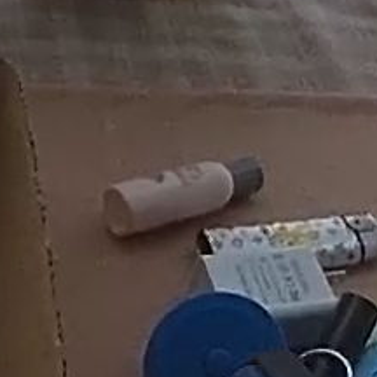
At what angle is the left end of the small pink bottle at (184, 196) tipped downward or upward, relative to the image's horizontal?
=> 13° downward
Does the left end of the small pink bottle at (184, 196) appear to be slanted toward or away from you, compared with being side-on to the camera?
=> toward me
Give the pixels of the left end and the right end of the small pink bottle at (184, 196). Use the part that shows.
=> (103, 215) and (265, 176)
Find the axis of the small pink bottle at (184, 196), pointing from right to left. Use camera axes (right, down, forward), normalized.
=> (-0.78, 0.17, -0.61)
